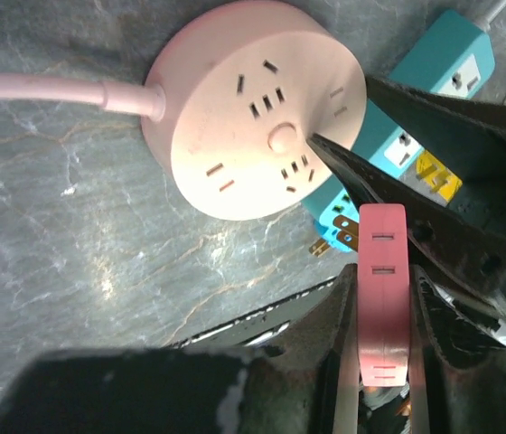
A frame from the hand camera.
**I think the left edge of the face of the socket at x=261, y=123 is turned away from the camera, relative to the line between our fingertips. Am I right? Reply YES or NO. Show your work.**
Normal (right, down, forward): (0.49, 0.65, -0.59)
Line between the fingertips: (0.94, -0.01, -0.33)
Result: NO

